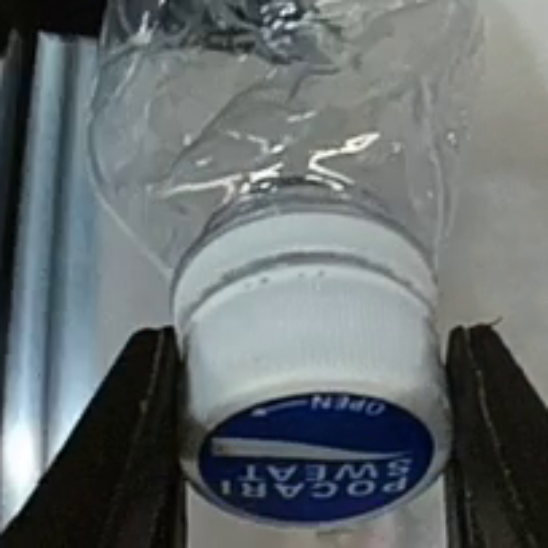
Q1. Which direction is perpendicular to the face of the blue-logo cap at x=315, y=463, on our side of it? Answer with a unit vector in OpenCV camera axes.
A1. x=0.03, y=0.62, z=-0.78

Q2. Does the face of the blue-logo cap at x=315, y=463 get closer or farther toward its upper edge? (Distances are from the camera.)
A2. Closer.

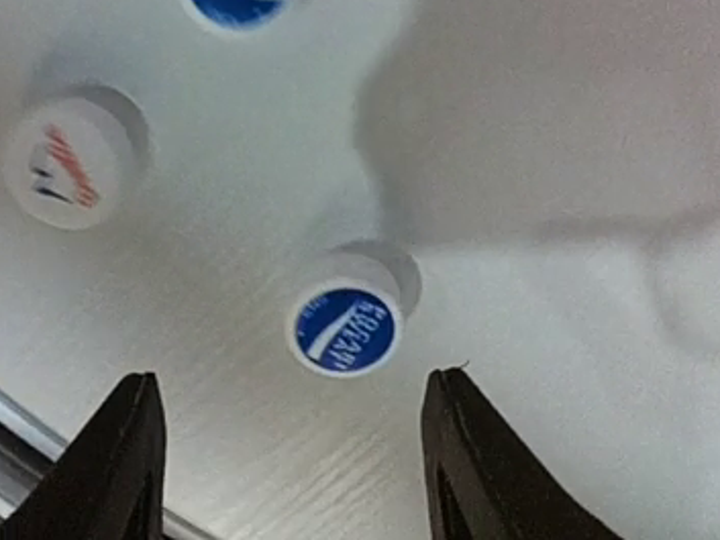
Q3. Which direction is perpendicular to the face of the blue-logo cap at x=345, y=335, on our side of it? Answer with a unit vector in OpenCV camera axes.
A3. x=0.04, y=0.36, z=-0.93

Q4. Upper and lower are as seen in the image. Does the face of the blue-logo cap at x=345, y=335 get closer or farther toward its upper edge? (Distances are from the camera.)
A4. Closer.

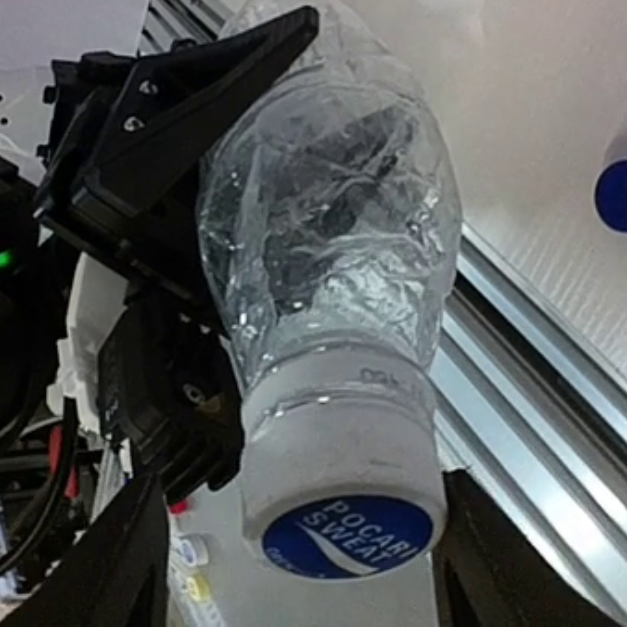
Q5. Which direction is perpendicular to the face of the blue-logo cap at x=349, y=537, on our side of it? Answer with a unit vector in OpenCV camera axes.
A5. x=0.02, y=0.53, z=-0.85

